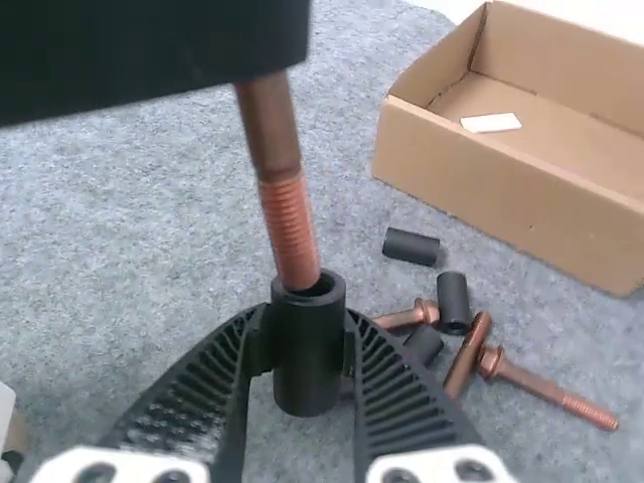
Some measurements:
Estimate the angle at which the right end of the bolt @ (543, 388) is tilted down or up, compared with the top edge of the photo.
down by 27 degrees
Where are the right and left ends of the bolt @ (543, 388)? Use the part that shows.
(618, 426) and (477, 355)
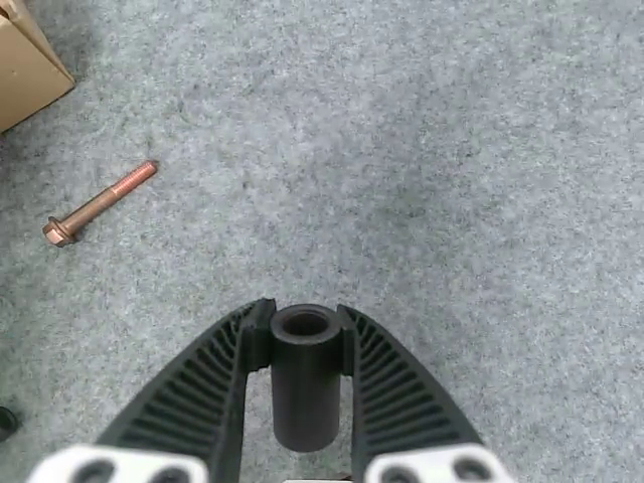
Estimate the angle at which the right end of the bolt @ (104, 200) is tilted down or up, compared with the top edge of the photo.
up by 36 degrees
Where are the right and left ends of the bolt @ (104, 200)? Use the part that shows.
(154, 163) and (49, 240)
